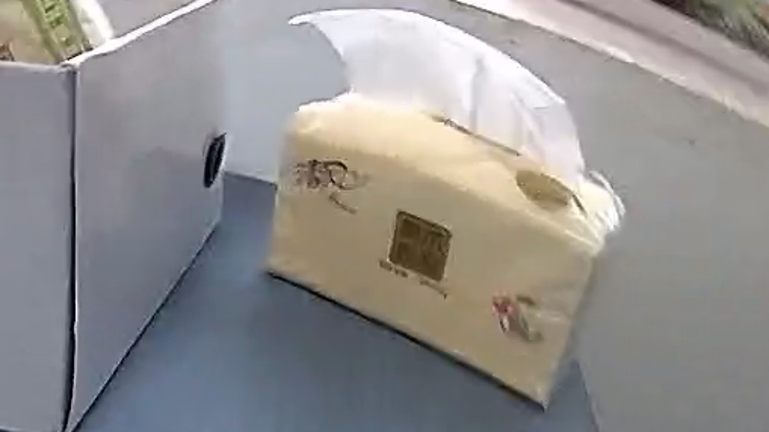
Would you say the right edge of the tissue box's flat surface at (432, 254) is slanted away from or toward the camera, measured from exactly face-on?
toward

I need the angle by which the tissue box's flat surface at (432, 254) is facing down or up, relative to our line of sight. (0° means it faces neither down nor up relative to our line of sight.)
16 degrees down

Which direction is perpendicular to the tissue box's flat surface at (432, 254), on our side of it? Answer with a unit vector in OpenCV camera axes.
x=-0.36, y=0.23, z=-0.90

